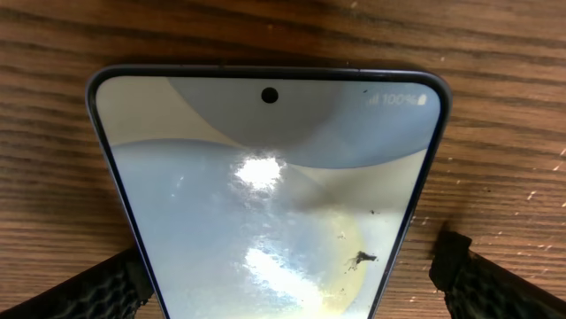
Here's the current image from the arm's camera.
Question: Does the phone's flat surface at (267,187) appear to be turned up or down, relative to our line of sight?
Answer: down

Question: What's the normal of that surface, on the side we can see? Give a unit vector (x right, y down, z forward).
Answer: [0.02, 0.50, -0.87]

